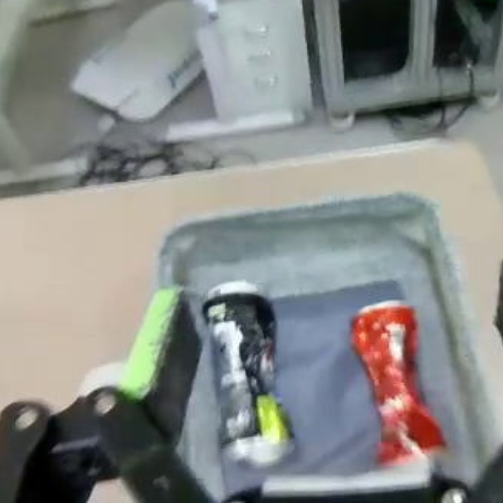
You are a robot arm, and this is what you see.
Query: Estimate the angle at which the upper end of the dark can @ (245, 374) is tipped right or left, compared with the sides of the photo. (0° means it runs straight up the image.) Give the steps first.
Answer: Ends: upper (235, 282); lower (257, 466)
Result: 7 degrees left
